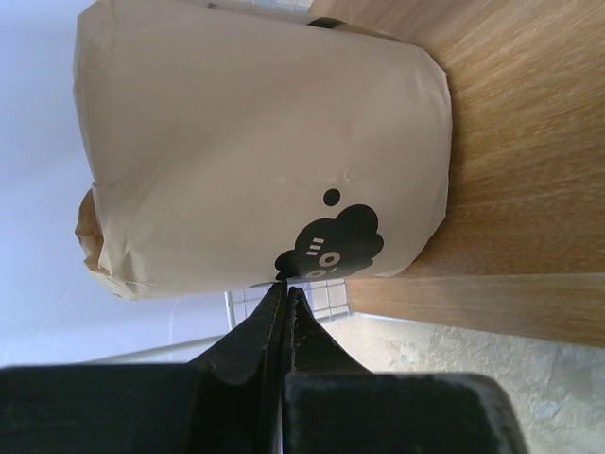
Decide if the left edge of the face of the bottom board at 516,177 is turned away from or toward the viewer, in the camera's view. Away from the viewer
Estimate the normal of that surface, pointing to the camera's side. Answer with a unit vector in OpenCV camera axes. (-0.92, 0.12, -0.37)
